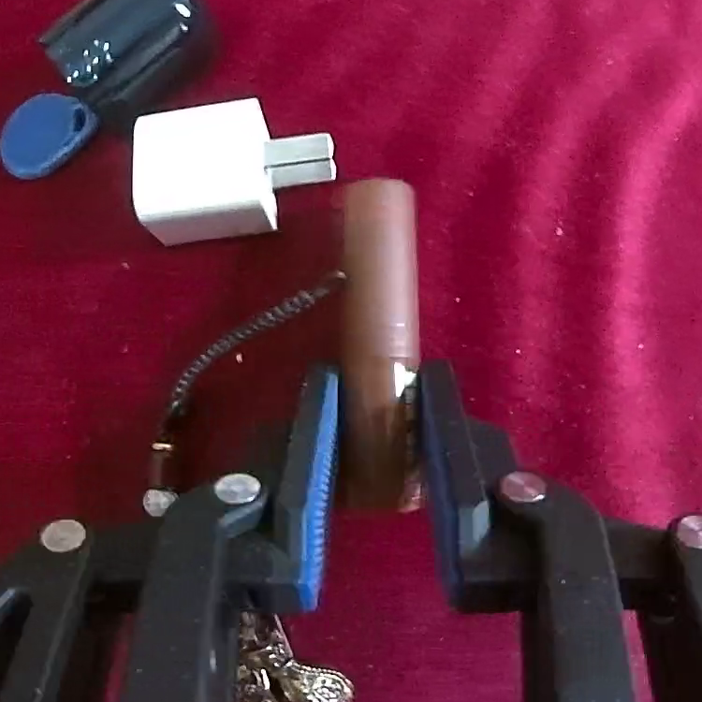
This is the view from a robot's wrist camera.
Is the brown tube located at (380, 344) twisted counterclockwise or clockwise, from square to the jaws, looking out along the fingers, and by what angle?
2° clockwise
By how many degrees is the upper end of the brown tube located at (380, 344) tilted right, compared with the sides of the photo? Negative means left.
2
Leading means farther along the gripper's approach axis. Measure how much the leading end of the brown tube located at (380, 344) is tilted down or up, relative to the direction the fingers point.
59° up
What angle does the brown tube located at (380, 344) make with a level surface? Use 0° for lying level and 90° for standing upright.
2°
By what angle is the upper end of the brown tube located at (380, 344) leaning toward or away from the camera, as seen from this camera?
5° away from the camera
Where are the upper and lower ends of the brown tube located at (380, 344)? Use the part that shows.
(384, 180) and (375, 508)
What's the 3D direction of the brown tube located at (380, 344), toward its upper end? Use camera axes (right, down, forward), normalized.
x=0.04, y=-1.00, z=0.07
